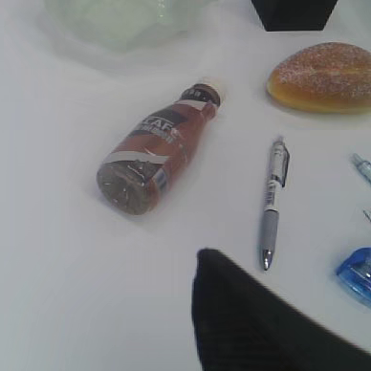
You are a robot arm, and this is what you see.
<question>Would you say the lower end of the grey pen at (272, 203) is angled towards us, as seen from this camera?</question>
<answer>yes</answer>
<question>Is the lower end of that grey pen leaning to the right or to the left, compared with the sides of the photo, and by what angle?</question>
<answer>8° to the left</answer>
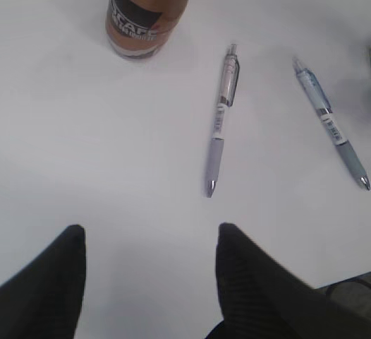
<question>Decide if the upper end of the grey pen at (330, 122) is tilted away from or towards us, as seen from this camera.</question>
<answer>towards us</answer>
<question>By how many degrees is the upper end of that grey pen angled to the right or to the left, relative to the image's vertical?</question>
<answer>29° to the left</answer>
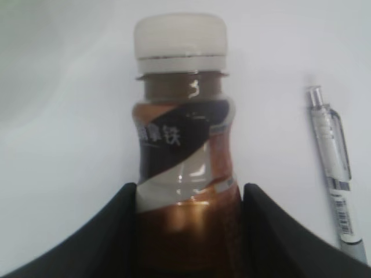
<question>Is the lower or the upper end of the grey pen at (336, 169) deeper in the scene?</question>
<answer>the lower end</answer>
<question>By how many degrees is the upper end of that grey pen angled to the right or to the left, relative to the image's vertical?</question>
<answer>12° to the left</answer>
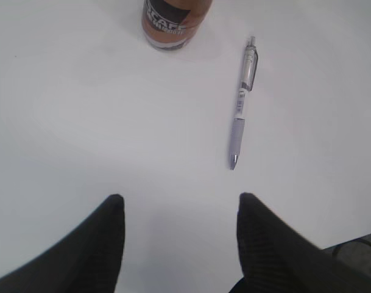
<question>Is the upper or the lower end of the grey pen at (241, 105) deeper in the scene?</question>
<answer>the upper end</answer>
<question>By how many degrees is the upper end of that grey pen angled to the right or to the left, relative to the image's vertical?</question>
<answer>11° to the right</answer>
